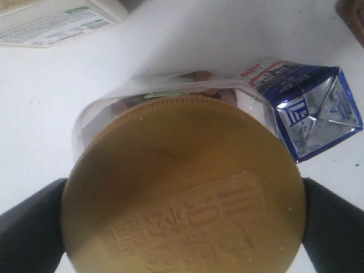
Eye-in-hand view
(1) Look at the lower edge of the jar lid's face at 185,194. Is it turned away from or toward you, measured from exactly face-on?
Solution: Away.
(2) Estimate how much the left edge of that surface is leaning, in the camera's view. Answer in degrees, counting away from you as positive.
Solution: -4
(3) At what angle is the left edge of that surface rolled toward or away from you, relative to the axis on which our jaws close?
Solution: 3° toward.
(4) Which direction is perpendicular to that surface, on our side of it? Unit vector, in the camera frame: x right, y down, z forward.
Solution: x=0.06, y=0.11, z=-0.99
